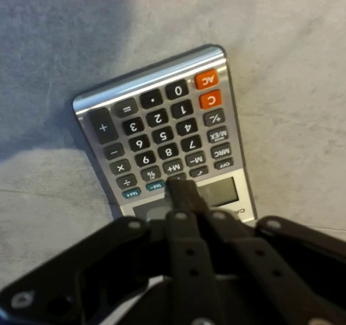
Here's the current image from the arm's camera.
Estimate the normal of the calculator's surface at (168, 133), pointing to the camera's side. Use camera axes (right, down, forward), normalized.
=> (0.20, 0.55, -0.81)
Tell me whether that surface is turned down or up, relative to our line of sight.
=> down
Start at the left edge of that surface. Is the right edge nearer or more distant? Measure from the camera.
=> more distant
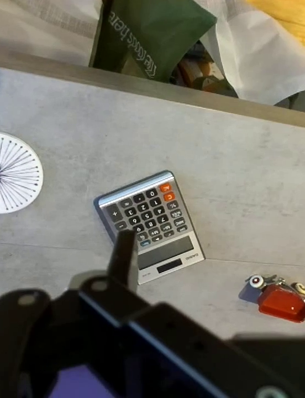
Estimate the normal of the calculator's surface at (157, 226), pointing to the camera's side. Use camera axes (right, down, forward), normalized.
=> (0.14, 0.46, -0.87)
